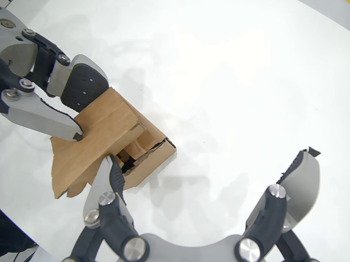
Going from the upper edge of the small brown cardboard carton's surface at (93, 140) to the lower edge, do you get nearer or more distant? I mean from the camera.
nearer
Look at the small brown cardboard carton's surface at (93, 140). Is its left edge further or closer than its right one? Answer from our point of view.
further
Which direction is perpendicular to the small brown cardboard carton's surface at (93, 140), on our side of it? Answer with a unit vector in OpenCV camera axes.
[-0.40, -0.48, -0.78]
